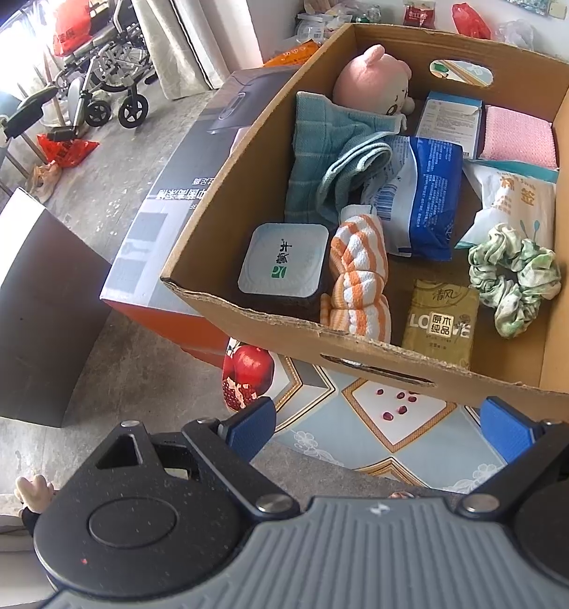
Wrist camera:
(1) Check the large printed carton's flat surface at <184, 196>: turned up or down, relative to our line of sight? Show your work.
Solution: Normal (right, down, forward): (-0.26, -0.39, -0.88)
Result: up
